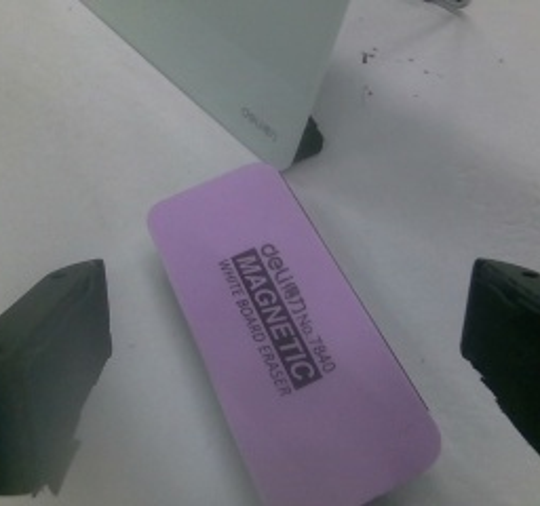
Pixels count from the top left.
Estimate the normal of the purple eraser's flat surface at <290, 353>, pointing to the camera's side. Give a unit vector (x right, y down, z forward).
x=-0.05, y=-0.47, z=-0.88
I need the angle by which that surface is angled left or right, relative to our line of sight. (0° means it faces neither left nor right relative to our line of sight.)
0 deg
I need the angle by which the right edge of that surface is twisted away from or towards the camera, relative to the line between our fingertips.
towards by 6 deg
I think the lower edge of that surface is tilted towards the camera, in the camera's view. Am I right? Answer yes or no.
yes
